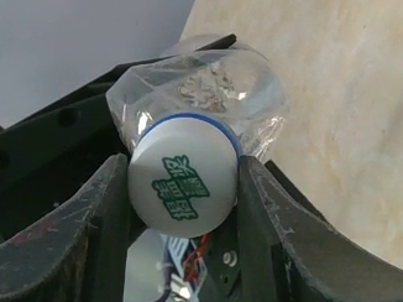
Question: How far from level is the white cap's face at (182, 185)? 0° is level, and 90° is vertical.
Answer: 72 deg

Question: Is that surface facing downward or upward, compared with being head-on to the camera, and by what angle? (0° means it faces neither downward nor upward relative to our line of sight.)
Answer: Downward by 34 deg

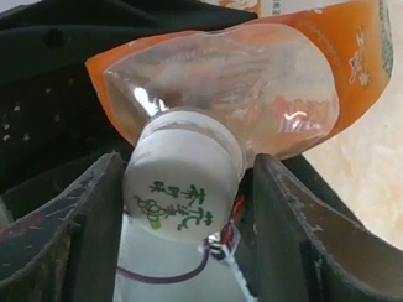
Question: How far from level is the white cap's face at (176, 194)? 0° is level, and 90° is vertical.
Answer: 59 deg

